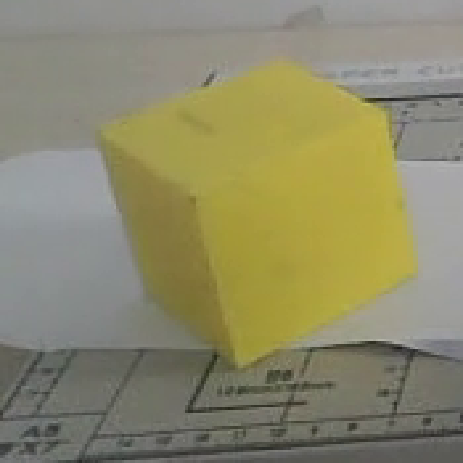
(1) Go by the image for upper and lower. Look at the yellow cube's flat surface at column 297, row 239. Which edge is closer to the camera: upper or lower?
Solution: the upper edge
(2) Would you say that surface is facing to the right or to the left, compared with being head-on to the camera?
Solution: to the right
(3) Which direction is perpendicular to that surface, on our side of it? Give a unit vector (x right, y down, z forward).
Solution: (0.45, 0.36, -0.82)
